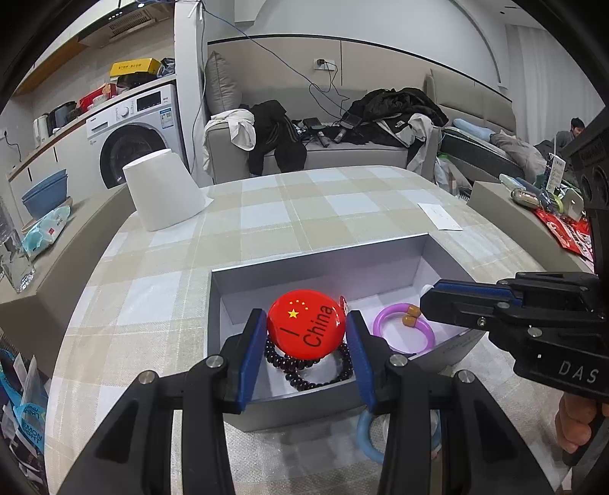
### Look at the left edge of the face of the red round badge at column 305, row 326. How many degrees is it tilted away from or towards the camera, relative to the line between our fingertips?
Towards by 3°

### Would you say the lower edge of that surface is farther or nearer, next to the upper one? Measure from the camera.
Nearer

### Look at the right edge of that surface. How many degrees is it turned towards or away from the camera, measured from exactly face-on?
Away by 4°

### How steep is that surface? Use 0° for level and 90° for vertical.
14°

